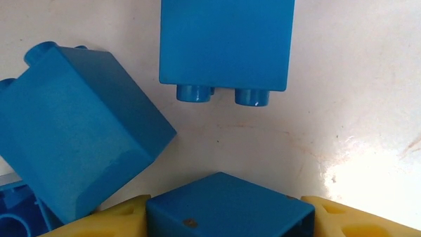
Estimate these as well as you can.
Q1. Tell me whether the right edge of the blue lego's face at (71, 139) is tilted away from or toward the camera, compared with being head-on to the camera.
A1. toward

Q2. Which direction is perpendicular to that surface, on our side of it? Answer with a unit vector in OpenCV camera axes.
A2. (-0.09, 0.19, -0.98)

